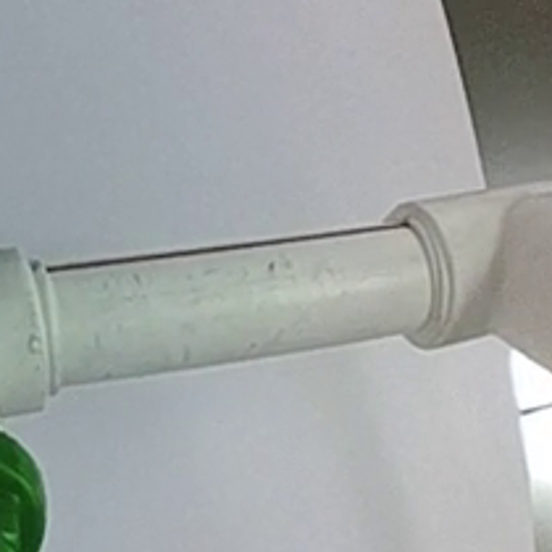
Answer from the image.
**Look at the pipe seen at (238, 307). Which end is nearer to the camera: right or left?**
left

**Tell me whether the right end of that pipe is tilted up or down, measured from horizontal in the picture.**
up

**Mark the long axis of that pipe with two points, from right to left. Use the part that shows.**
(430, 276) and (46, 335)

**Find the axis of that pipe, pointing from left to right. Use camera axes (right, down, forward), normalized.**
(0.87, -0.12, 0.48)

